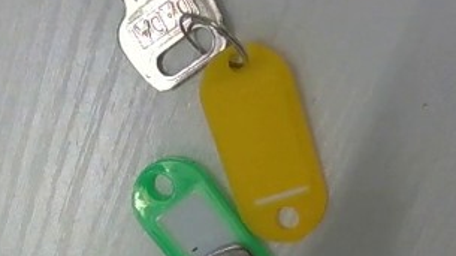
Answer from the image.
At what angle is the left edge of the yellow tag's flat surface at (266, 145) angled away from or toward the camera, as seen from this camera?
Away by 6°.
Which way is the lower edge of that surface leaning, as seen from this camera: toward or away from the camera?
Away.
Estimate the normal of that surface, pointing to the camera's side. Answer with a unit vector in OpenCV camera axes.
[-0.16, 0.15, -0.98]
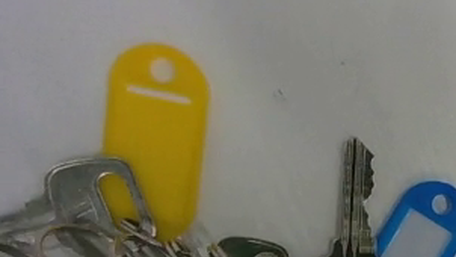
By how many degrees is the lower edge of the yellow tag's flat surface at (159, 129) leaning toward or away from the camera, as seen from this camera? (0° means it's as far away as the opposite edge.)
Toward by 8°.
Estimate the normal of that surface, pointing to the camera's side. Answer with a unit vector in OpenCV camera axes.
[-0.07, -0.14, -0.99]
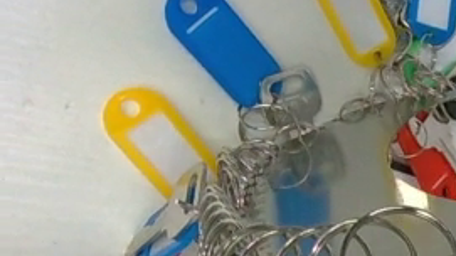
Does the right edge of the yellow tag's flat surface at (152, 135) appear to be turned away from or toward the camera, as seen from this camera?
Away.
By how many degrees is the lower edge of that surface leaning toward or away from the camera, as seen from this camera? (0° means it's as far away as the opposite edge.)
Away by 6°.
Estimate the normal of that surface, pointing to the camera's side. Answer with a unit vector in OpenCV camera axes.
[0.25, 0.09, -0.96]
